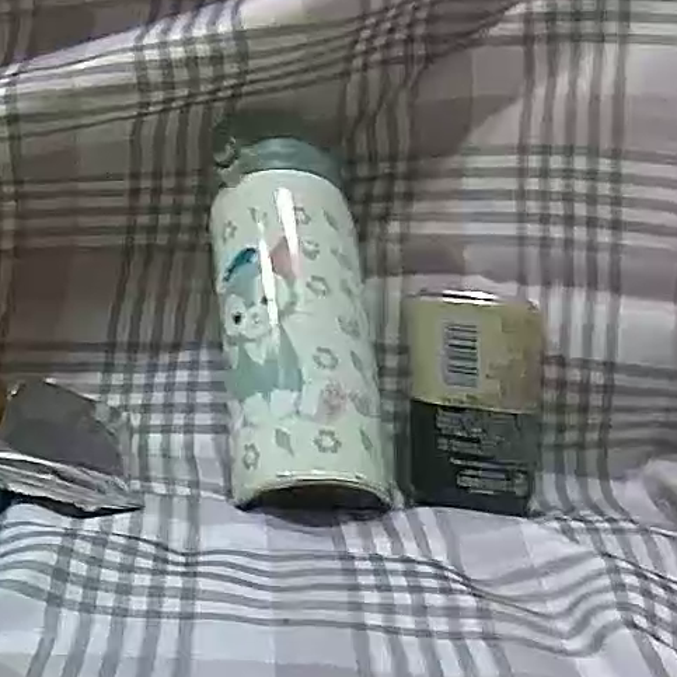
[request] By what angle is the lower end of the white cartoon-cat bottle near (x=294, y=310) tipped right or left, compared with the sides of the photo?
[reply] 7 degrees right
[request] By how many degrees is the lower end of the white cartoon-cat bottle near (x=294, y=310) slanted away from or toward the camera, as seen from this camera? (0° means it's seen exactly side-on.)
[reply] 33 degrees toward
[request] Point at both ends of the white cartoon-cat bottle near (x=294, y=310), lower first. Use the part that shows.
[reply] (x=312, y=511) and (x=266, y=112)
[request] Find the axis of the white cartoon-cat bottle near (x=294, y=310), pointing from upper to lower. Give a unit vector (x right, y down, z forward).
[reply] [0.07, 0.87, -0.50]
